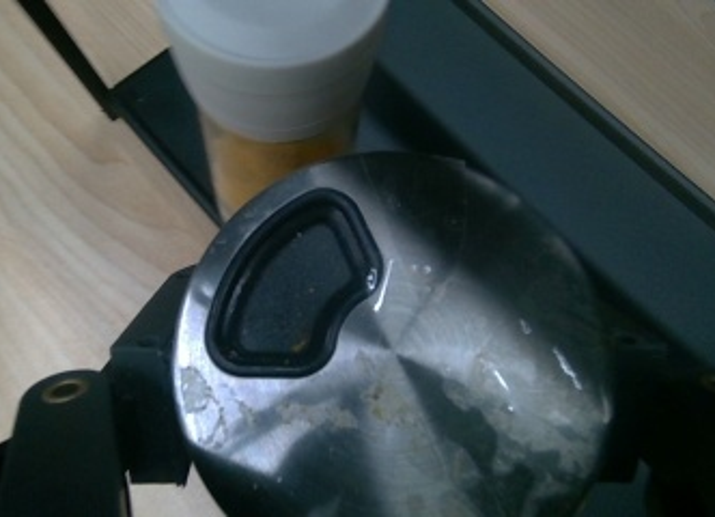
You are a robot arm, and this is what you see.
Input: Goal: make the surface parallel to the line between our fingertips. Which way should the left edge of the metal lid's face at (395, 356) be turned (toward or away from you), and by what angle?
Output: turn it 4° toward me
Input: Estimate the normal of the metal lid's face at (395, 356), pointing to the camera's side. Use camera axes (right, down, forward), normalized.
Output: (0.02, -0.22, -0.97)
